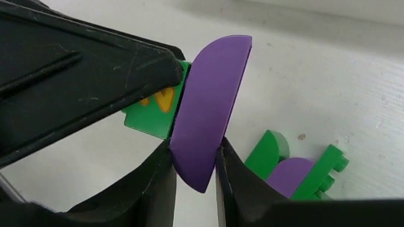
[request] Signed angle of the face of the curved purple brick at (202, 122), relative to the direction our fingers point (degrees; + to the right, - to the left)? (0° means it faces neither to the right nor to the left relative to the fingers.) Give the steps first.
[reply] Normal (right, down, forward): [-0.09, 0.15, -0.98]
Fingers: [0.01, -0.79, 0.62]
Result: -5
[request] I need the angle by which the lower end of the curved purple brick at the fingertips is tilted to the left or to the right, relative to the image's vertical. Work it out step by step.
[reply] Ends: lower (184, 187); upper (228, 30)
Result: 16 degrees left
